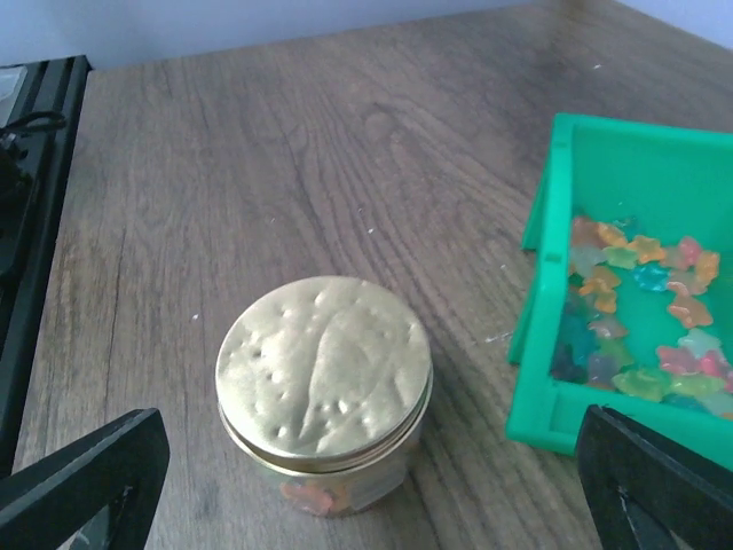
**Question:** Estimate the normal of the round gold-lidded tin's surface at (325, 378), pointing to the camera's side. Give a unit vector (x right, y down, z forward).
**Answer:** [-0.01, -0.67, -0.74]

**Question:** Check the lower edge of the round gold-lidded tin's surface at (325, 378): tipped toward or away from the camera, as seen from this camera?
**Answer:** toward the camera

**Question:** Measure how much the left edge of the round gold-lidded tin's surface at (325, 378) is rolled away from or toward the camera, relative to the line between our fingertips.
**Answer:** 0 degrees

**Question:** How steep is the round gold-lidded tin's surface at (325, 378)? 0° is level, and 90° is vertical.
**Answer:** 1 degree

